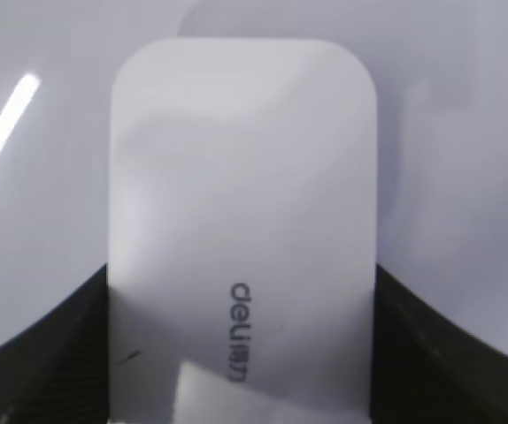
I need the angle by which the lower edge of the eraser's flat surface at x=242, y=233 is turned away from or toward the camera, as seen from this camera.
7 degrees away from the camera
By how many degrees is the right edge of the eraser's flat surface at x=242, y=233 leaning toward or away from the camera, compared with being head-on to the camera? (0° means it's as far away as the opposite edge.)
0 degrees
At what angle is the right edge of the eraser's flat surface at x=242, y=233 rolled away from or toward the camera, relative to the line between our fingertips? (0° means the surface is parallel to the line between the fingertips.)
1 degree toward the camera
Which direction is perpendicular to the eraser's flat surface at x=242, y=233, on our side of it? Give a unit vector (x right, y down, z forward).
[0.03, 0.07, -1.00]
